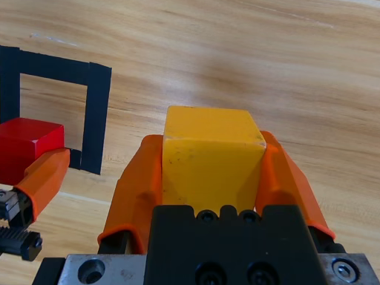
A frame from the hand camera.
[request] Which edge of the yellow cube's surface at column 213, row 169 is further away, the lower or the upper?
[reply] the lower edge
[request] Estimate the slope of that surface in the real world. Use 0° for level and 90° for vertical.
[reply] 10°
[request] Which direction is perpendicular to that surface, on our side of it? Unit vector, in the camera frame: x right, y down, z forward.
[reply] x=0.00, y=0.47, z=-0.88
